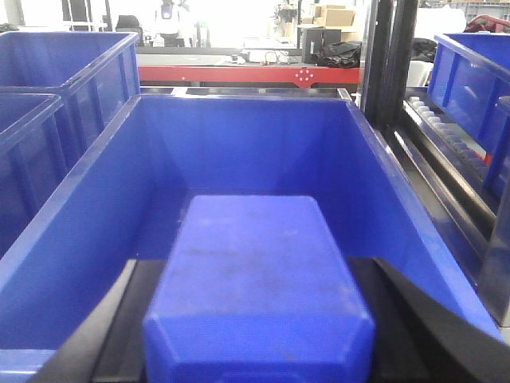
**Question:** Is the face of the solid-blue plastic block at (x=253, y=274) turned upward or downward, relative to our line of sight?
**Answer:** Up.

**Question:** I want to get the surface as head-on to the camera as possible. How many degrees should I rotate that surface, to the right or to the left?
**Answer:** Turn it 2° left.

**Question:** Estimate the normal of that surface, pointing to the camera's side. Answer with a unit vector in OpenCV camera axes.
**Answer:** [0.02, -0.90, -0.43]

